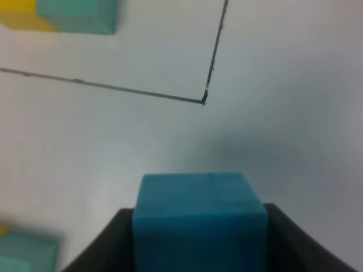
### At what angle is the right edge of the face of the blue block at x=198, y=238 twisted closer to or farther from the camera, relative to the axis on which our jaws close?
farther by 3°

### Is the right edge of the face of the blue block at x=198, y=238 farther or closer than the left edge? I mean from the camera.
farther

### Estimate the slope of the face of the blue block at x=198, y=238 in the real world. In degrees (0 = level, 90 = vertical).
17°

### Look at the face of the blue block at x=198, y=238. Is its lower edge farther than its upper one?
yes

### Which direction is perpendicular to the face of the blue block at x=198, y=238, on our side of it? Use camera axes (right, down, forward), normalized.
[0.08, 0.17, -0.98]

